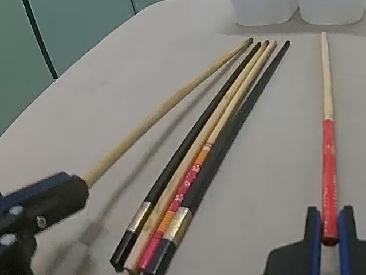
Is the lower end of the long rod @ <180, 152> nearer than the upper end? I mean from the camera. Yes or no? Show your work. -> Ends: lower <112, 267>; upper <259, 42>
Axis, upper to lower (right, down, forward): x=-0.45, y=0.63, z=-0.64
Result: yes
